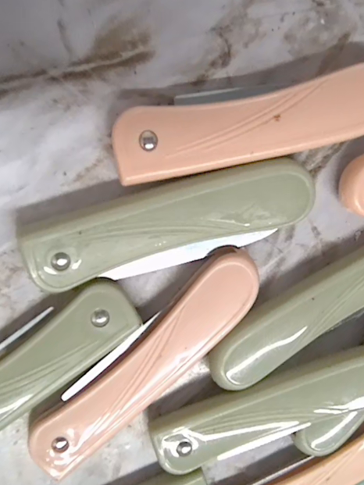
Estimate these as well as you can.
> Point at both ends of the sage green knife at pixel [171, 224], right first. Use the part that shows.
[313, 183] and [25, 267]
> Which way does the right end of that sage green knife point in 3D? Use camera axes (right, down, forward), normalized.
(0.95, -0.27, 0.16)
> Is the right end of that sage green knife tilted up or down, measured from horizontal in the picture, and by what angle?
Up by 16 degrees.
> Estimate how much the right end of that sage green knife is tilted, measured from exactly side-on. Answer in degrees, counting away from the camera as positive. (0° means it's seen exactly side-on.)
9
